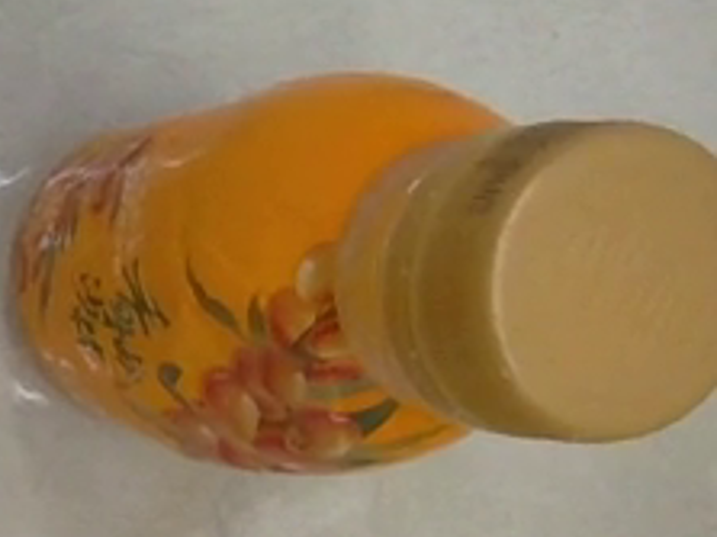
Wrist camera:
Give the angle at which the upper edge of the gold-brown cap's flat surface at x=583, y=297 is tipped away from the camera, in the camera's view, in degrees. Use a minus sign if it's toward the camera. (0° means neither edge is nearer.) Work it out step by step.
Normal (right, down, forward): x=0.56, y=-0.01, z=-0.83
Result: -2
